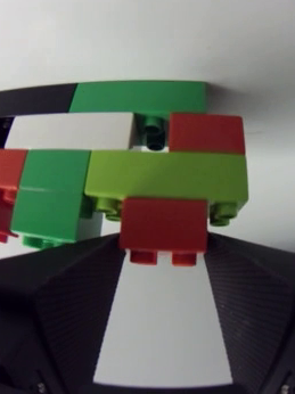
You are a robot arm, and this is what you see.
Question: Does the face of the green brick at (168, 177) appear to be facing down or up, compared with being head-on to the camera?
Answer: up

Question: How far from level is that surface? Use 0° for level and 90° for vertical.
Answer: 79°

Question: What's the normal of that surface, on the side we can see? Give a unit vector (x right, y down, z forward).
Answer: (-0.10, -0.16, -0.98)

